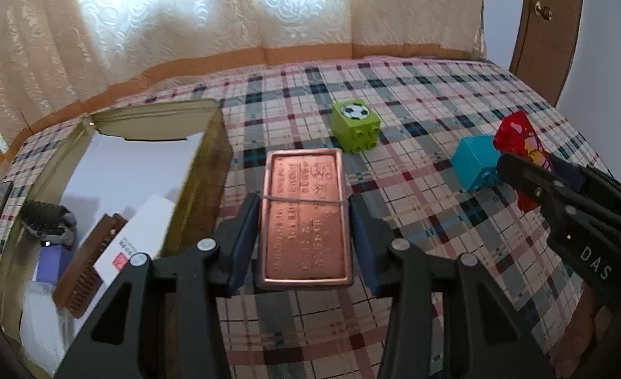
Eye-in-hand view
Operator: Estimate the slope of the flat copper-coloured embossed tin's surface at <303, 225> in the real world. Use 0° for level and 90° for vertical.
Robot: 9°
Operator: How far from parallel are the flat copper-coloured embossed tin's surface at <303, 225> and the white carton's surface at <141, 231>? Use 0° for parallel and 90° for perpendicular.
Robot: 9°
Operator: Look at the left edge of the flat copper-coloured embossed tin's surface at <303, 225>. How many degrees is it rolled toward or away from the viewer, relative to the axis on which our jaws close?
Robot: 2° away
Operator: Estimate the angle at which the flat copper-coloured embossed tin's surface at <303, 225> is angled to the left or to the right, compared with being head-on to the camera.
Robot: 1° left
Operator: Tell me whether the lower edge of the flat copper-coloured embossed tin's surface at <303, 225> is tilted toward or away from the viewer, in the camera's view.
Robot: Toward
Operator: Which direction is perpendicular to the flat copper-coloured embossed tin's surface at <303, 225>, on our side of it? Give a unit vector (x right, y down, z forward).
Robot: [0.00, -0.48, -0.88]
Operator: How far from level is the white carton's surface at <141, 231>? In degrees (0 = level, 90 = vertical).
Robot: 1°
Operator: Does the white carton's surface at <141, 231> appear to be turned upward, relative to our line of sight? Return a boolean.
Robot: True
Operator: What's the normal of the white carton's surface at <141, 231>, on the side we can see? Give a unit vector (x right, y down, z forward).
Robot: [-0.03, -0.62, -0.79]
